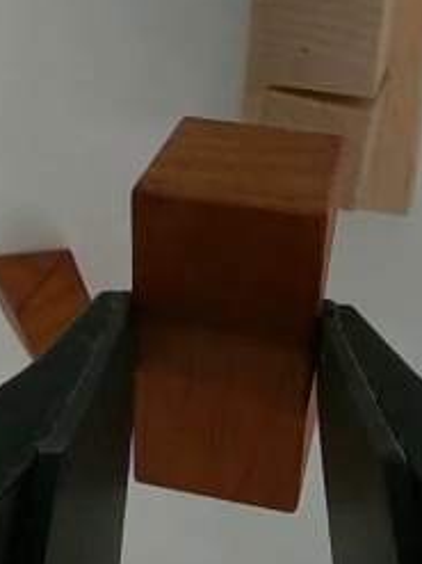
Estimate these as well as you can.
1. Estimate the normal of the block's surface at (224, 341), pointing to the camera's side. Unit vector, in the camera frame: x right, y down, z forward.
(-0.20, 0.54, -0.81)
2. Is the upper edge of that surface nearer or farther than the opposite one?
nearer
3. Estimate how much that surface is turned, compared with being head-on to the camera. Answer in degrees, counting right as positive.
-13
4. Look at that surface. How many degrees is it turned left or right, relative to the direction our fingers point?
left by 11 deg
